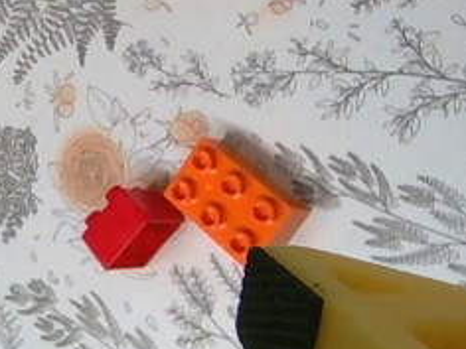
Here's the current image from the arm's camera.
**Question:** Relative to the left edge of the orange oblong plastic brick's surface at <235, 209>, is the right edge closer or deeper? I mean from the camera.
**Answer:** Closer

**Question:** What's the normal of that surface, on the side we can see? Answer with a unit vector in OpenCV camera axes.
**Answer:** x=-0.41, y=-0.05, z=-0.91

